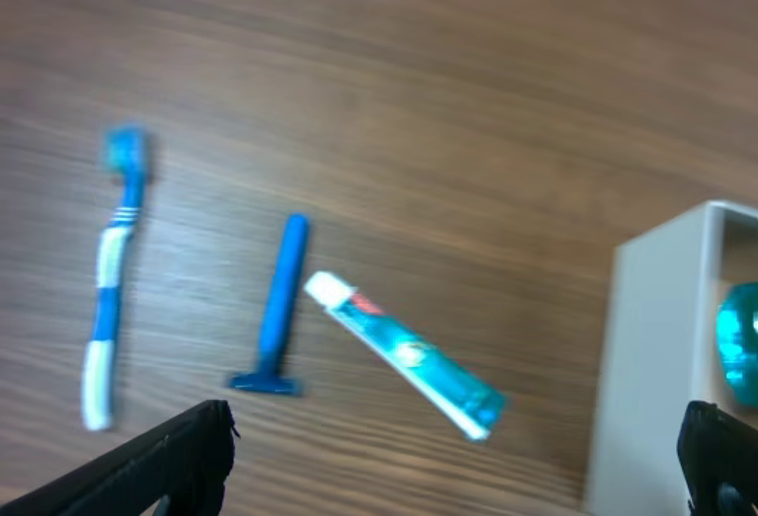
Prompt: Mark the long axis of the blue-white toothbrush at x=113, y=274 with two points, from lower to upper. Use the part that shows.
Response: x=86, y=431 and x=138, y=128

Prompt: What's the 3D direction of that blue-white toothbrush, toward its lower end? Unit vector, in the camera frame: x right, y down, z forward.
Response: [-0.02, 0.97, -0.25]

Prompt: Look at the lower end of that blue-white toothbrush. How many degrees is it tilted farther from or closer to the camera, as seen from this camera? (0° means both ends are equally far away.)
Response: Closer by 11°.

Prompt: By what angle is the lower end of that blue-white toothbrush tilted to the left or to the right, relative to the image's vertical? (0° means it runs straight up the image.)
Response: Left by 10°.

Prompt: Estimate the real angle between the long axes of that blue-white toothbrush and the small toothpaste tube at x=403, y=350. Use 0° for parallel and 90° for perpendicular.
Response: 52°.

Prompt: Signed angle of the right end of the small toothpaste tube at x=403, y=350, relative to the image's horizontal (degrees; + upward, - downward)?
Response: -39

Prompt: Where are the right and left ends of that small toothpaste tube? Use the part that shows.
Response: x=496, y=424 and x=311, y=276

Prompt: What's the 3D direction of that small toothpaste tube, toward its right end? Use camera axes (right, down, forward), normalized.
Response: [0.77, 0.64, -0.04]

